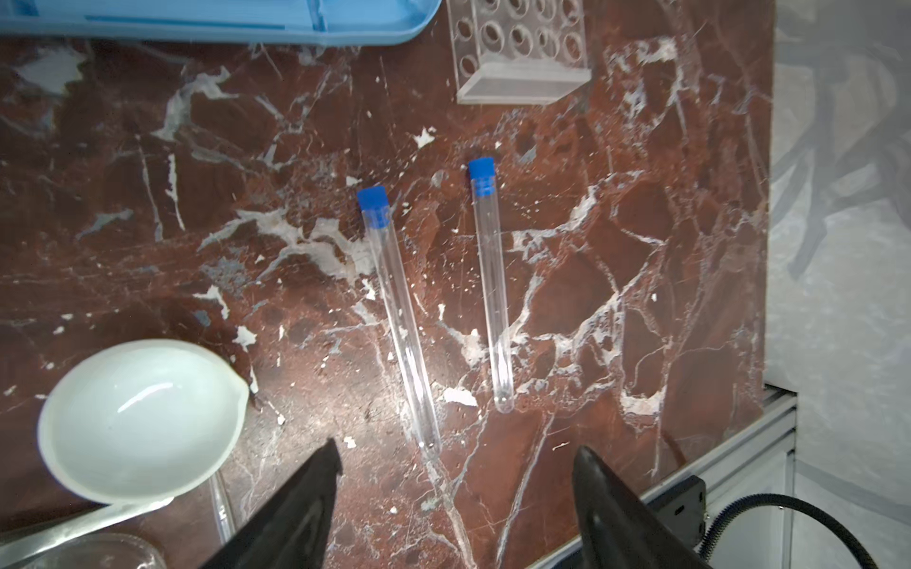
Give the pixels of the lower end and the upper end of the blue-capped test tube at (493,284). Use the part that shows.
(505,412) and (481,158)
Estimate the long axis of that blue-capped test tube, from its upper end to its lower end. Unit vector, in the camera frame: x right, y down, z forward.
[0.13, 0.96, 0.25]
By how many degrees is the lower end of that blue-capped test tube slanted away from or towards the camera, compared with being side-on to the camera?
away from the camera by 18 degrees
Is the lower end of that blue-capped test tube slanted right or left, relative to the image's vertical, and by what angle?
right by 5 degrees
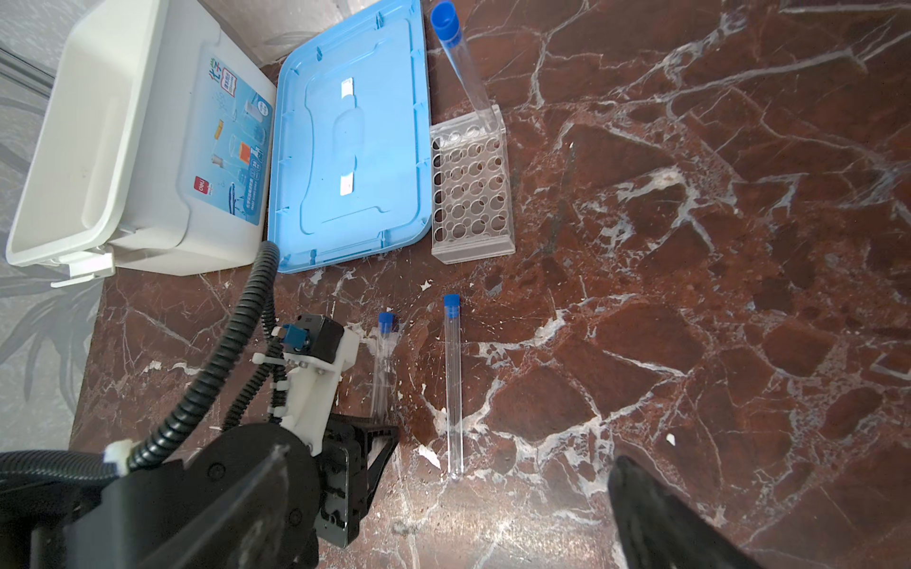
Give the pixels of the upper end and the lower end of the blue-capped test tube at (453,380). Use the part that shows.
(451,294) and (456,479)
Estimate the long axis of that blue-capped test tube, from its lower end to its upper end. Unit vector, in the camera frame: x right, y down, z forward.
[-0.04, -0.97, 0.23]
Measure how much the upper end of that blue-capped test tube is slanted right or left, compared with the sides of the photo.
left by 2 degrees
